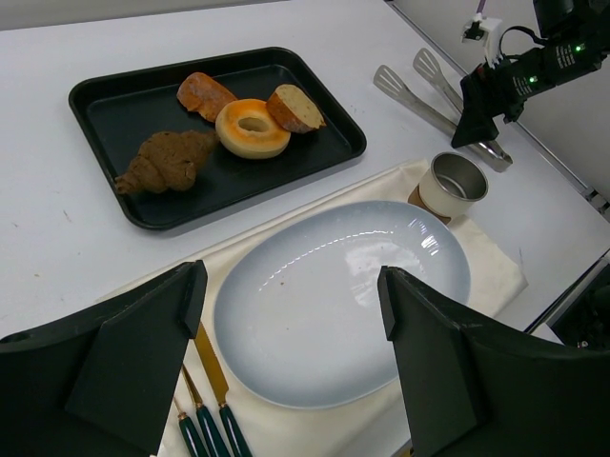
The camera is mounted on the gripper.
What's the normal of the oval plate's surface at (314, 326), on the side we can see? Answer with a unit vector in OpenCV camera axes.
x=0.26, y=-0.49, z=-0.83
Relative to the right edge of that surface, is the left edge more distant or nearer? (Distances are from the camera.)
nearer
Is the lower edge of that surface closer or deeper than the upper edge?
closer
